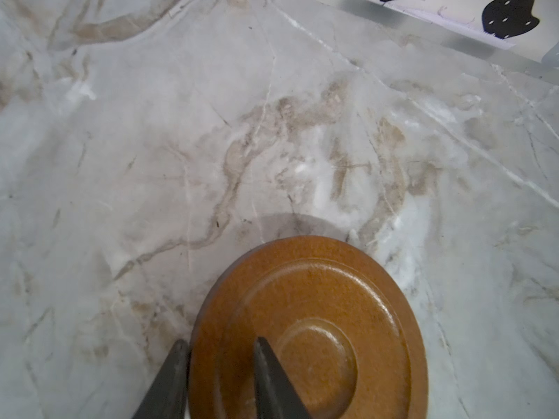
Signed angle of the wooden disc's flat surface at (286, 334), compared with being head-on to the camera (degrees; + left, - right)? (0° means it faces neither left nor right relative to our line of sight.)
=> -25
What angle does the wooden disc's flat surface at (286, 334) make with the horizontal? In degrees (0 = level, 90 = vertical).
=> 2°.
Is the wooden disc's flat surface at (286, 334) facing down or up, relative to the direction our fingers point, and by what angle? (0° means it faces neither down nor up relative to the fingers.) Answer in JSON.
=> {"direction": "up", "degrees": 35}
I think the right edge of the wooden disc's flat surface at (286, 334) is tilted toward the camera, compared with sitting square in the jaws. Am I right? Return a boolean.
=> False
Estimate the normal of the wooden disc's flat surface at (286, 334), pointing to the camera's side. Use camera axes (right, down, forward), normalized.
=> [0.40, -0.16, -0.90]
